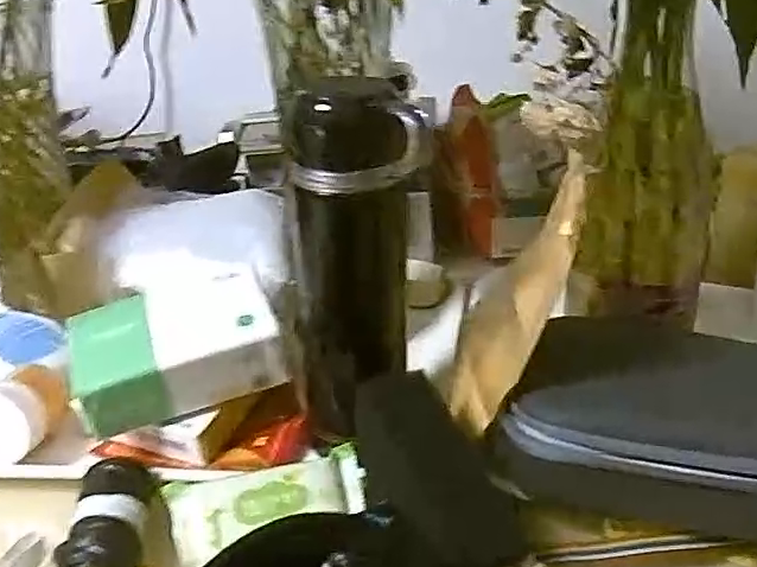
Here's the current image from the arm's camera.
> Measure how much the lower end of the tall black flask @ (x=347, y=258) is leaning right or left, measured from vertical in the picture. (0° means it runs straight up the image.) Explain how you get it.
Ends: lower (x=329, y=440); upper (x=368, y=78)
Result: left by 6 degrees
